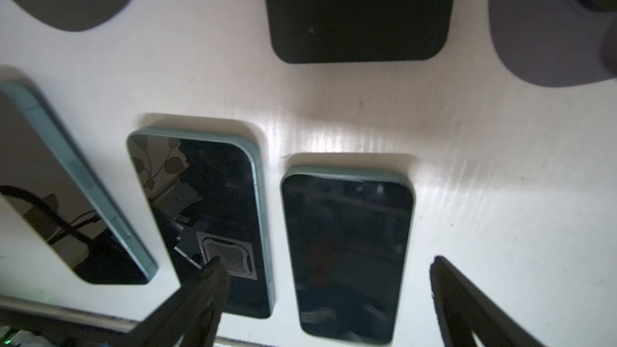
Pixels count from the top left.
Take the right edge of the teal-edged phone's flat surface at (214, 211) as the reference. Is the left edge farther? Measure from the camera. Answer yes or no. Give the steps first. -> Normal (right, down, forward): (-0.19, 0.55, -0.81)
Result: Yes
